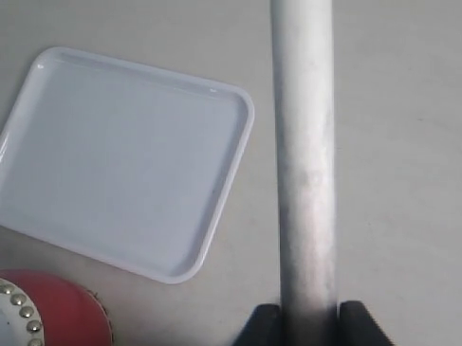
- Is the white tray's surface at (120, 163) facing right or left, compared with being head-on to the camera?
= Left
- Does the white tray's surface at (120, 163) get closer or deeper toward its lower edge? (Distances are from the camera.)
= Closer
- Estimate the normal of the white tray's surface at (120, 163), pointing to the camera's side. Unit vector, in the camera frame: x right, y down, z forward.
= (-0.34, -0.29, -0.89)
